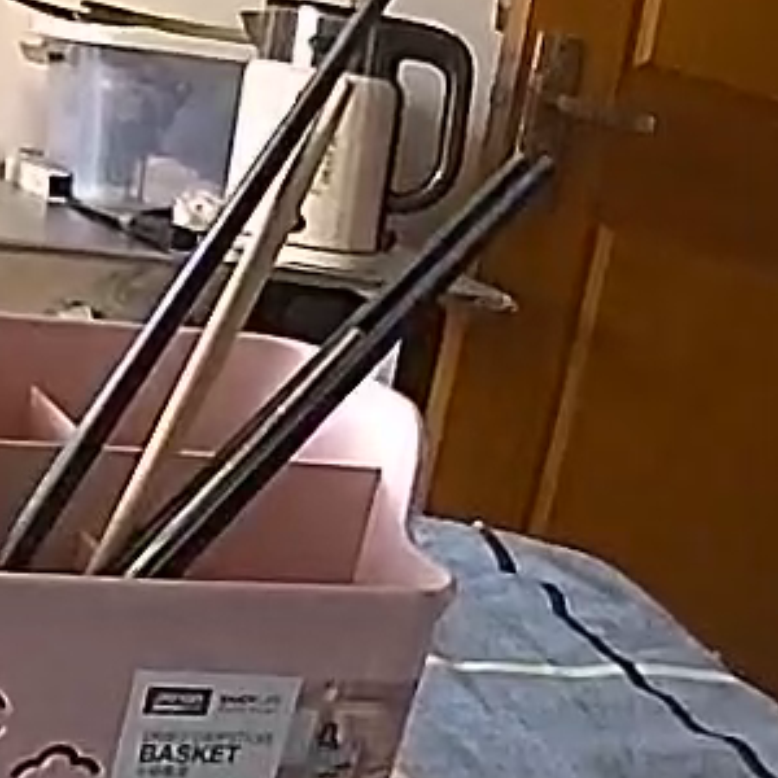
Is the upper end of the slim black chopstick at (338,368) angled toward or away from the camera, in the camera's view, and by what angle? 5° away
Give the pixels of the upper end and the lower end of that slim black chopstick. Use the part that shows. (545,151) and (132,587)
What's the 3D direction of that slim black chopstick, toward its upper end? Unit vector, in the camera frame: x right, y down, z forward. [0.68, -0.72, 0.10]
